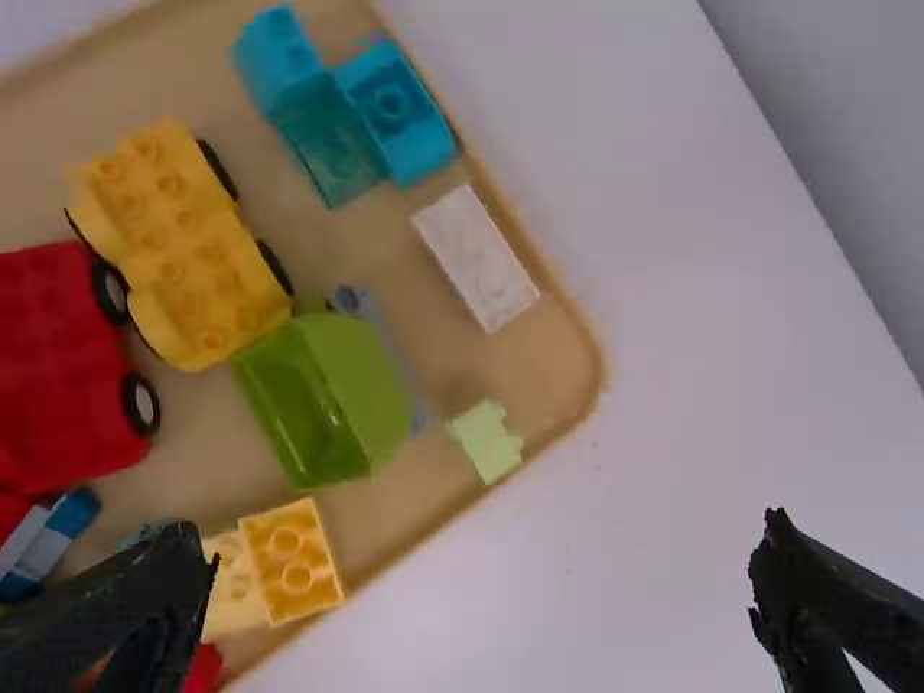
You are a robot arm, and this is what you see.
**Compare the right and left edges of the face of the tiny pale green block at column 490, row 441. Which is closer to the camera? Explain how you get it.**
Normal (right, down, forward): [0.17, -0.05, -0.98]
Result: the left edge

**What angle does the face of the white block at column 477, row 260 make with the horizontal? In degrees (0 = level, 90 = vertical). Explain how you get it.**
Normal (right, down, forward): [0.11, 0.01, -0.99]
Up: [0.17, -0.02, -0.99]
Result: 4°

